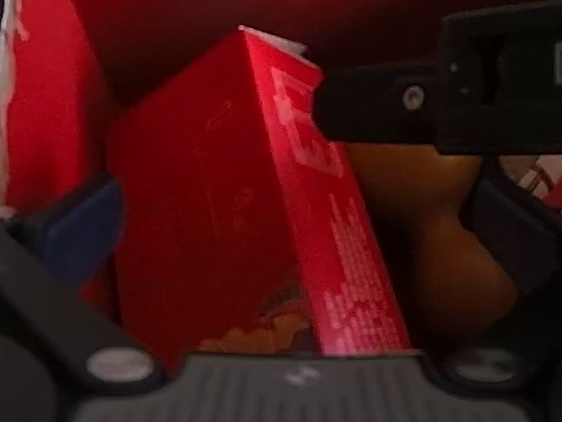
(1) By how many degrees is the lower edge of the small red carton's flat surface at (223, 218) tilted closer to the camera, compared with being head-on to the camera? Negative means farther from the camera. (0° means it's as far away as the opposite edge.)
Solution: 12
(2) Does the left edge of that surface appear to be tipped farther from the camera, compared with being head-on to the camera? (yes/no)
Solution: Yes
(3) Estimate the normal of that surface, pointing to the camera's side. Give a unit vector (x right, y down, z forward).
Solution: x=-0.61, y=-0.15, z=-0.78
